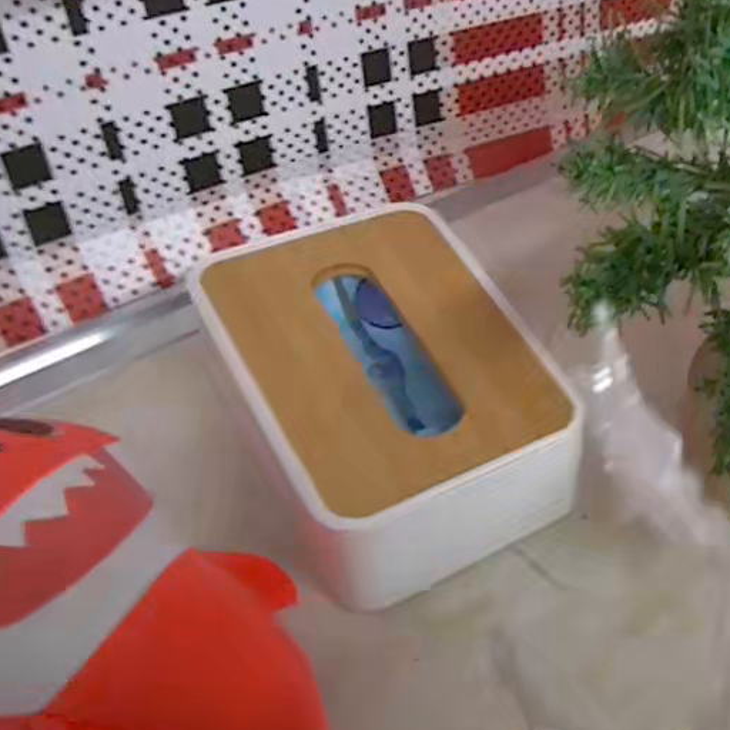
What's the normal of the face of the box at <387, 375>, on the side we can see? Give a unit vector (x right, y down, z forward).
(-0.09, -0.70, -0.71)
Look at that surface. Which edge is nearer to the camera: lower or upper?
lower
